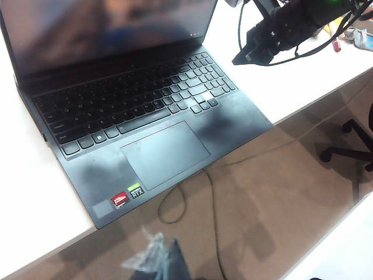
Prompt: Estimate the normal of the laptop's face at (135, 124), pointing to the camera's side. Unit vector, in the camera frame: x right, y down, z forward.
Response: (0.31, -0.52, -0.80)

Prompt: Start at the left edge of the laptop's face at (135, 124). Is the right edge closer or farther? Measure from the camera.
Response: farther

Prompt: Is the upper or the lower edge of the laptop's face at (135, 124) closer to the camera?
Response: lower

